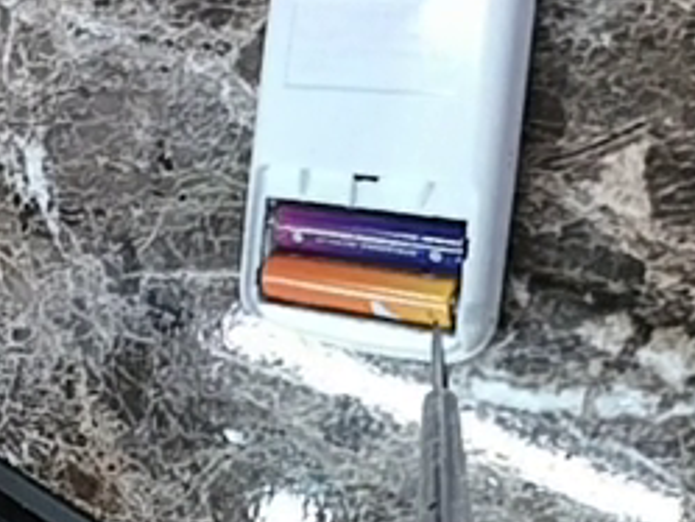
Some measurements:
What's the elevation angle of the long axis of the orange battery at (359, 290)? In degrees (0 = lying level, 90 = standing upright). 1°.
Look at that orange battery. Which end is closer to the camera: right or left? Right.
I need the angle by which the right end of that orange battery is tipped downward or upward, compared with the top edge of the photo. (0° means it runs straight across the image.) 9° down.
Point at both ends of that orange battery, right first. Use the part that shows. (456, 305) and (262, 275)
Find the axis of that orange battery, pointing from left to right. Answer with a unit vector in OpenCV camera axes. (0.89, 0.13, -0.44)
